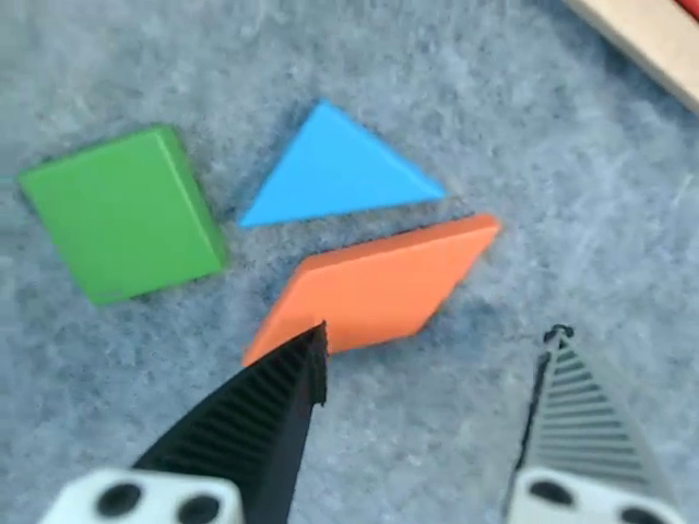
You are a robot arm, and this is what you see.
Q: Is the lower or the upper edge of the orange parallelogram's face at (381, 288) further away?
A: Lower
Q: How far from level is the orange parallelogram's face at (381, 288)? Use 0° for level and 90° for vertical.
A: 0 degrees
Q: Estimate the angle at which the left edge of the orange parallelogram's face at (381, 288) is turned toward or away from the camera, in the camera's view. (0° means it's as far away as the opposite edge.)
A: Toward by 5 degrees
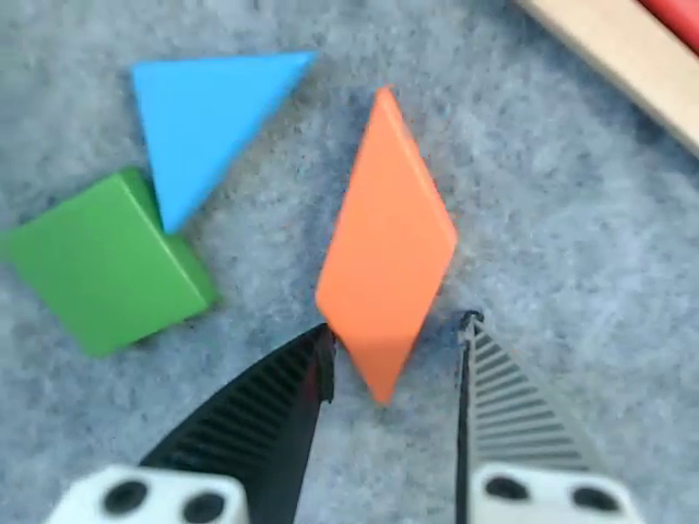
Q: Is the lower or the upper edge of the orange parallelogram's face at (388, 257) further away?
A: Lower
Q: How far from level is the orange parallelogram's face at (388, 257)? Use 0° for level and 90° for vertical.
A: 9 degrees
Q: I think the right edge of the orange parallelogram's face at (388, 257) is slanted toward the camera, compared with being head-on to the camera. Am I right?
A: Yes
